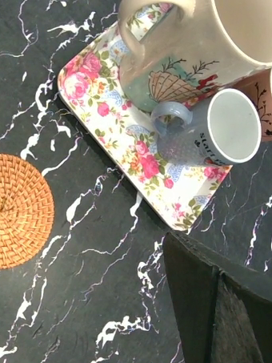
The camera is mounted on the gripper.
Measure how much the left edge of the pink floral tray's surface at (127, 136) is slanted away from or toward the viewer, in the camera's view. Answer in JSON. {"direction": "toward", "degrees": 35}
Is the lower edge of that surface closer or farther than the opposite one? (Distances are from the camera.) closer
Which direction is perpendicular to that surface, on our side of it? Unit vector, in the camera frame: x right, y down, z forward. x=0.57, y=-0.13, z=-0.81
